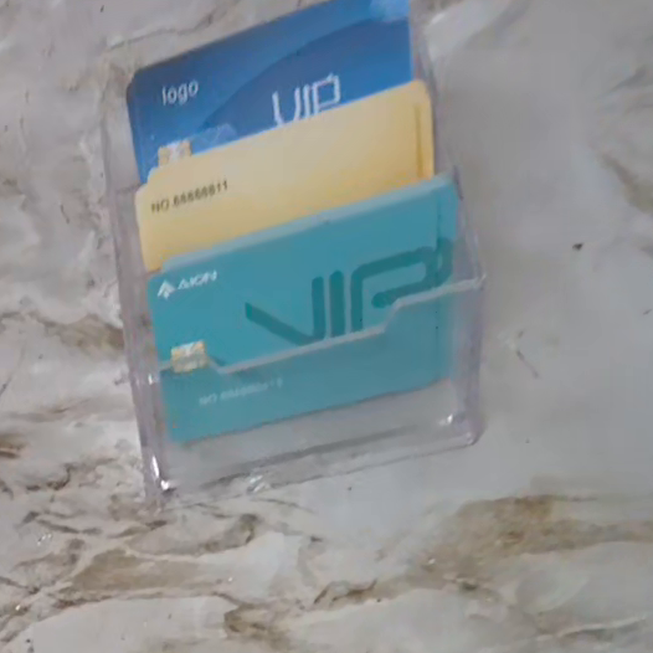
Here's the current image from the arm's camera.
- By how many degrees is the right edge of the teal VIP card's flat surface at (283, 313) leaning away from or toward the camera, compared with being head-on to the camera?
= 8 degrees away
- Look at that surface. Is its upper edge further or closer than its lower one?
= Closer
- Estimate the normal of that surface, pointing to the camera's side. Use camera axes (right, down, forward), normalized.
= x=0.18, y=0.28, z=-0.94
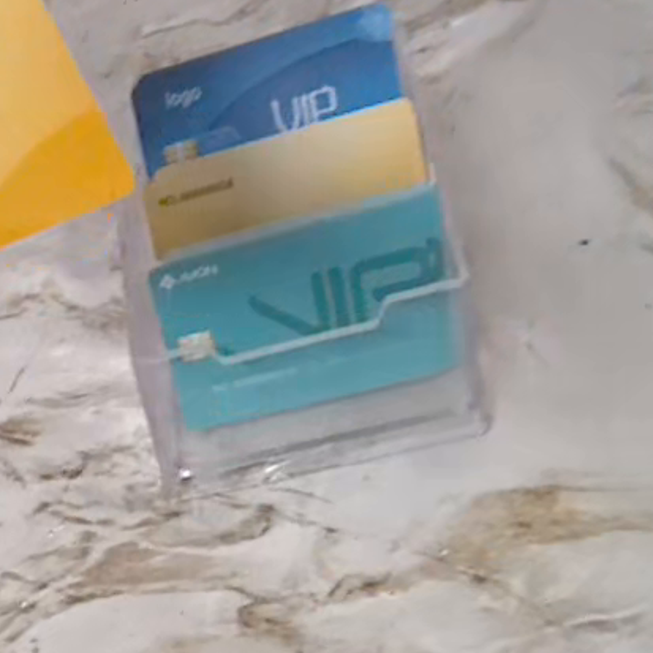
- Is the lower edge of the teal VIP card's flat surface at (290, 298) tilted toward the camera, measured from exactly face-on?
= No
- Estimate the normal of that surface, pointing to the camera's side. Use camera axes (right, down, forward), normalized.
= x=0.06, y=0.30, z=-0.95
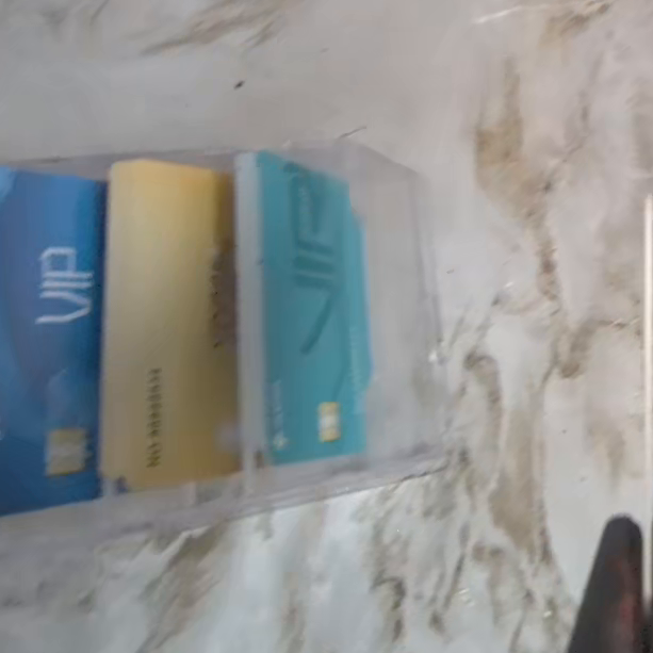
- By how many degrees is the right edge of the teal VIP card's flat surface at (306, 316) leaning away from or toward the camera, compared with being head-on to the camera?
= 51 degrees away
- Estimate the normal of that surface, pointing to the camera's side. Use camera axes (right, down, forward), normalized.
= x=0.77, y=-0.18, z=-0.61
